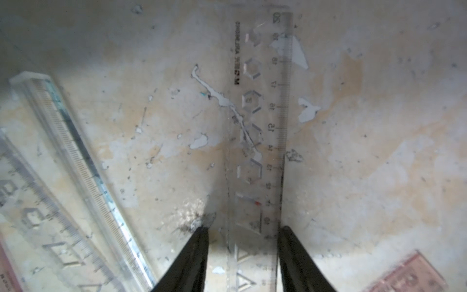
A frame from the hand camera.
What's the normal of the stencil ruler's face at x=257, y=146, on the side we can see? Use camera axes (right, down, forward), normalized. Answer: [-0.06, 0.20, -0.98]
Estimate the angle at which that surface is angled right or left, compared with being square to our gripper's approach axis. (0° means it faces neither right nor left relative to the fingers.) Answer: Left by 1°.
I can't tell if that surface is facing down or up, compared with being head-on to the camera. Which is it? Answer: Down.
